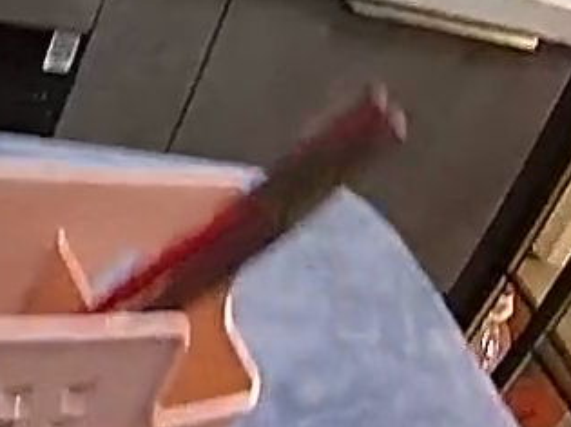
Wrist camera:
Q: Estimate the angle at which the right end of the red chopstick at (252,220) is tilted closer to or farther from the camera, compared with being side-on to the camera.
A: 19° closer to the camera
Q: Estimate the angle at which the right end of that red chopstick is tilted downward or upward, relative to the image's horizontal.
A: 37° upward
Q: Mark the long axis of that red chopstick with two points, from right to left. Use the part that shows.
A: (396,107) and (102,327)
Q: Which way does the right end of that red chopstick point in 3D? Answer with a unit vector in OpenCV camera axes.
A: [0.79, -0.55, -0.28]
